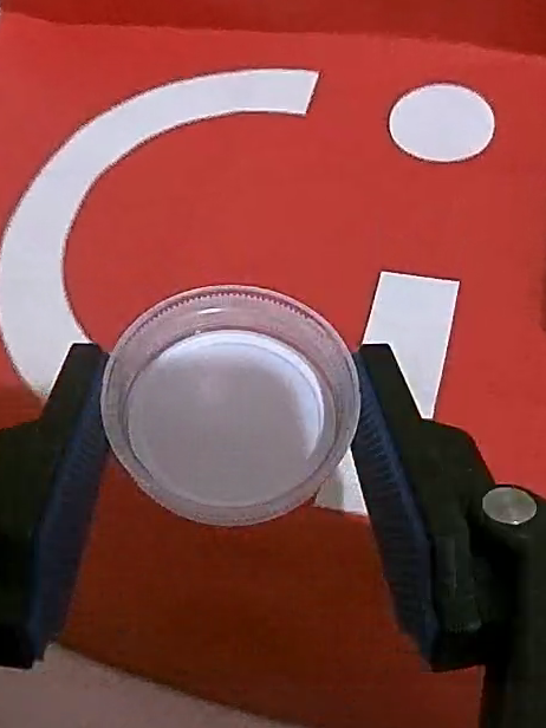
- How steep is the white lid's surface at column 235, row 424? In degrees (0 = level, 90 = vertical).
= 8°.
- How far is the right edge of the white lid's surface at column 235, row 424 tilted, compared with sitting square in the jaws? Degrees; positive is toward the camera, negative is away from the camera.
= 5
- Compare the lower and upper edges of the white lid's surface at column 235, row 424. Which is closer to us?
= The lower edge.
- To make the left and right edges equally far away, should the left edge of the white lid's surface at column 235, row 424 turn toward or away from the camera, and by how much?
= Turn it toward the camera by 5°.
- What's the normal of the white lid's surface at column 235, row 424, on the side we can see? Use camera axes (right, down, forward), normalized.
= [-0.03, -0.37, -0.93]
